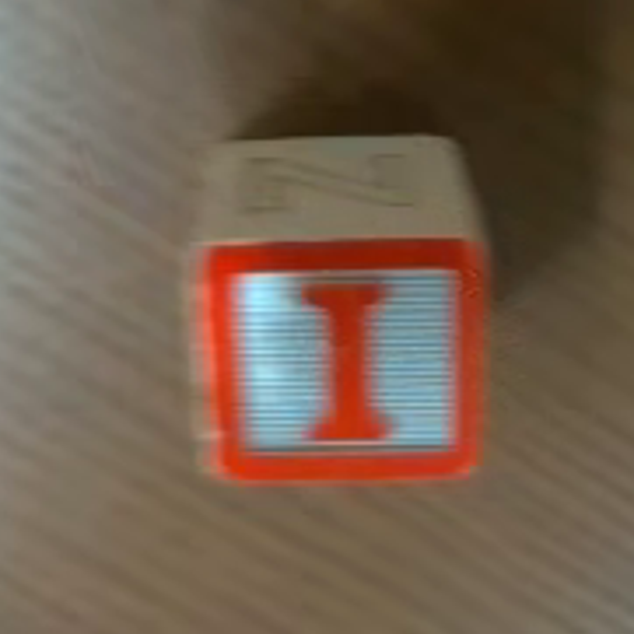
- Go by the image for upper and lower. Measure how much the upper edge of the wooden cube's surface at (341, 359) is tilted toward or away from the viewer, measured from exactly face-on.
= toward by 30 degrees
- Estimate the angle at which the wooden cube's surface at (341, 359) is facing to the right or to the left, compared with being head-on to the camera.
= right by 2 degrees
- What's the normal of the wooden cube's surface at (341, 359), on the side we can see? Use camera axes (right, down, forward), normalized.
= (0.01, 0.46, -0.89)
